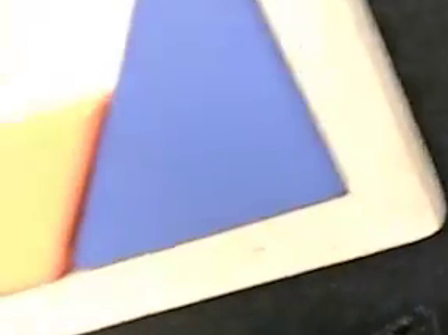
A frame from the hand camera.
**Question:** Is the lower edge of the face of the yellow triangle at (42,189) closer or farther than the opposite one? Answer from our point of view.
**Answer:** Farther.

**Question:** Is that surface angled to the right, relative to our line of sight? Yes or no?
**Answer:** No.

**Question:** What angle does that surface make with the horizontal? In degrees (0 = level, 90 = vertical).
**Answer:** 3 degrees.

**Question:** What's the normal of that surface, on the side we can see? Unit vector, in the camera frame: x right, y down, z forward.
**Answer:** (-0.39, 0.34, -0.86)

